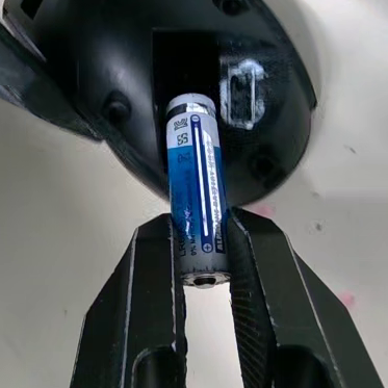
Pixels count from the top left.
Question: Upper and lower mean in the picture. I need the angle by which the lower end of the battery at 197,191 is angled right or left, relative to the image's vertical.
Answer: Right by 6°

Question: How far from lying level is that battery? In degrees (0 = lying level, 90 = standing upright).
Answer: 19°

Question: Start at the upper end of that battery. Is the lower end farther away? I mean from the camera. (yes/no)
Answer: No

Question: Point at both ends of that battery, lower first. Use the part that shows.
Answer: 206,287 and 187,94

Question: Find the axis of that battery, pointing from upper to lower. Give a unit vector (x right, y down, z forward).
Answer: (0.08, 0.91, -0.40)

